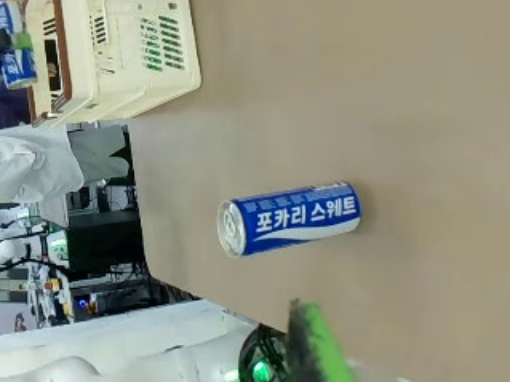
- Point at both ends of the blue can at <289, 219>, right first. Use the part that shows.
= <360, 206> and <218, 230>
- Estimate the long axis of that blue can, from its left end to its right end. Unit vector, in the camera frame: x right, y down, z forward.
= [0.91, -0.13, 0.39]
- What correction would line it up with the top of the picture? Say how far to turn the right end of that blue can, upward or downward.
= Turn it down by 9 degrees.
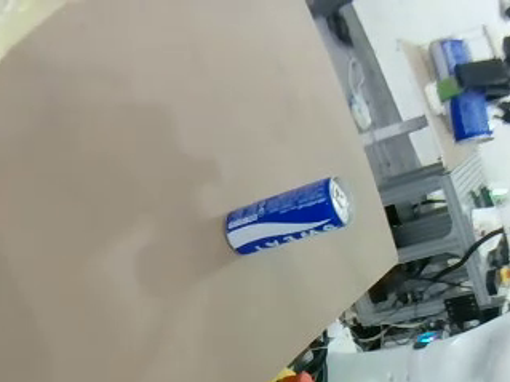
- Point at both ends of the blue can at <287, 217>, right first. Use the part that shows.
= <348, 197> and <227, 239>
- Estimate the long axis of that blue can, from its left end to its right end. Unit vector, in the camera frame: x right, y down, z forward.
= [0.81, -0.33, -0.49]
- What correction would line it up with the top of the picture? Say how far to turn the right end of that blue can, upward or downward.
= Turn it down by 19 degrees.
